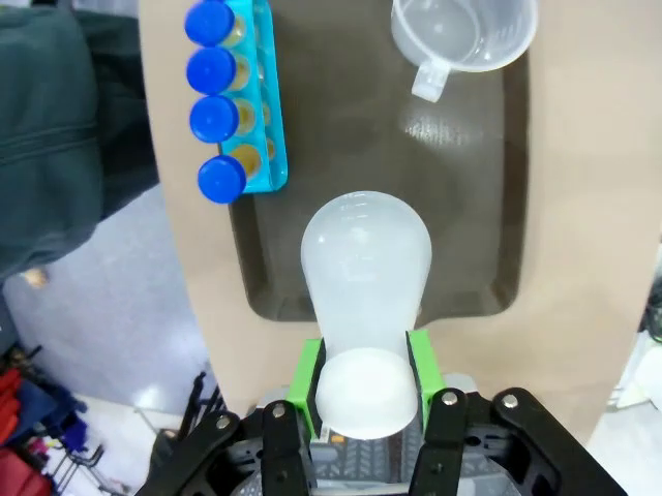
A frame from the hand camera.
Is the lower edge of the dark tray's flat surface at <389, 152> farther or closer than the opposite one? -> Farther.
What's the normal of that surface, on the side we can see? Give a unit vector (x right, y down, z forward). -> [-0.11, 0.39, -0.91]
